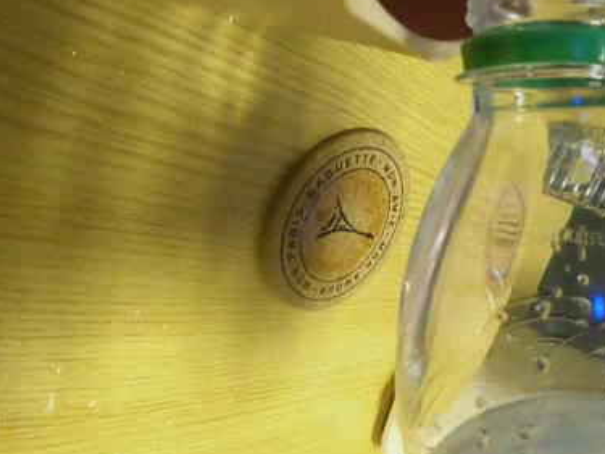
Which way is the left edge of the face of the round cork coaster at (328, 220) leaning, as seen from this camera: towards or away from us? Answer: Towards us.
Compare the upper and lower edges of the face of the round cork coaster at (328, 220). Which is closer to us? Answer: The upper edge.
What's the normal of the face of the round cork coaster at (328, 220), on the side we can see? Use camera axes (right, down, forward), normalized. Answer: [0.65, 0.28, -0.70]
